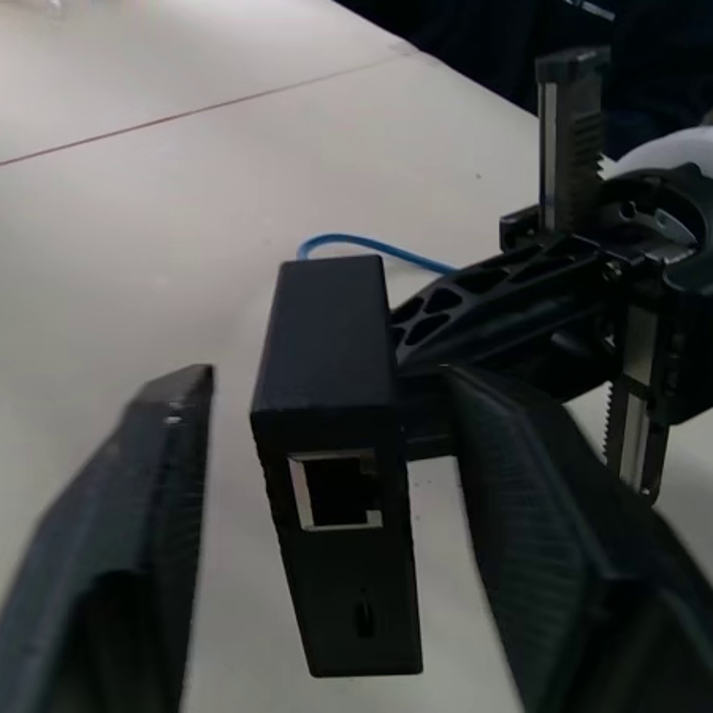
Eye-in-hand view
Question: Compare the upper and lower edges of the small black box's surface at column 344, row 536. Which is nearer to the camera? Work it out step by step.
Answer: Normal (right, down, forward): (0.09, 0.48, -0.87)
Result: The upper edge

